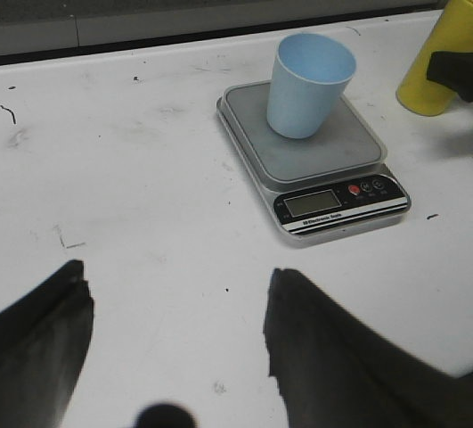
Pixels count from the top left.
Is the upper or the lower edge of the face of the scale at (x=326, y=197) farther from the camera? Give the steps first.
Normal (right, down, forward): x=0.23, y=-0.48, z=-0.85
Result: upper
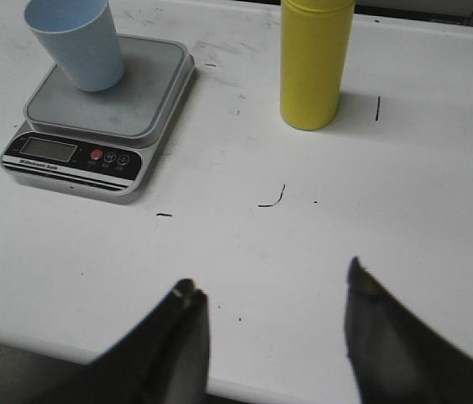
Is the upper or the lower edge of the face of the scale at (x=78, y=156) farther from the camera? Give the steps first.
Normal (right, down, forward): x=-0.11, y=-0.41, z=-0.90
Result: upper
